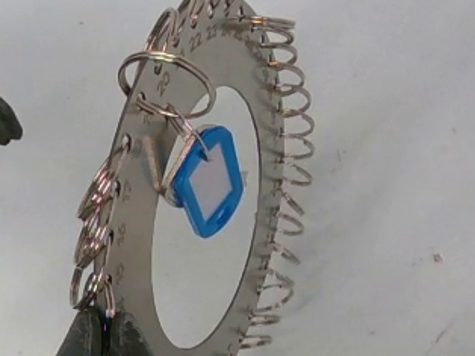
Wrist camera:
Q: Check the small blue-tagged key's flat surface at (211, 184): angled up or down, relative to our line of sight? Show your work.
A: Normal (right, down, forward): (0.82, 0.26, -0.51)
Result: Down.
